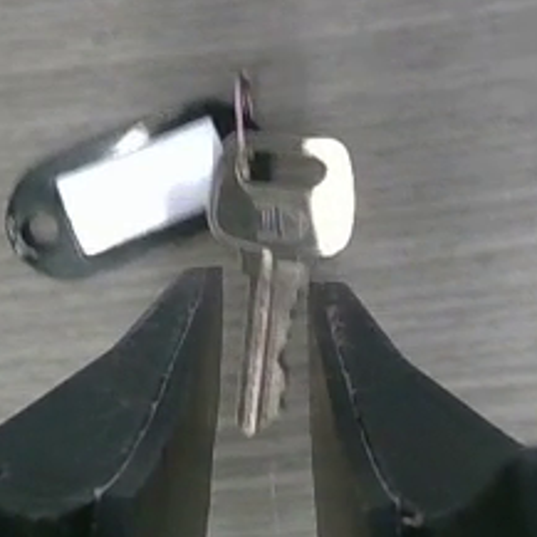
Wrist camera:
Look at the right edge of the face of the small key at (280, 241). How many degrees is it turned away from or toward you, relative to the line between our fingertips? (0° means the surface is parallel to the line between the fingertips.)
4° toward me
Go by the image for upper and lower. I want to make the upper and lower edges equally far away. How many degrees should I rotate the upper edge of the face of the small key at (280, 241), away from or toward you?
turn it 8° away from me
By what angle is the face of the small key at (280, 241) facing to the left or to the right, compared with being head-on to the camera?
3° to the left
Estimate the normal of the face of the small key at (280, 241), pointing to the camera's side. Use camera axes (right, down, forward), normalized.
x=-0.07, y=0.16, z=-0.98
